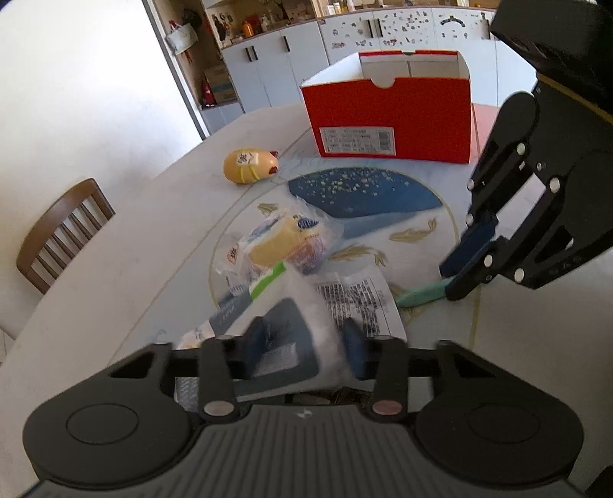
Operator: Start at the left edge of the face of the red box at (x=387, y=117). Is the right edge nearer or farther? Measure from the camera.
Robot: nearer
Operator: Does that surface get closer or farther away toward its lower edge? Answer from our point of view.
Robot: farther away
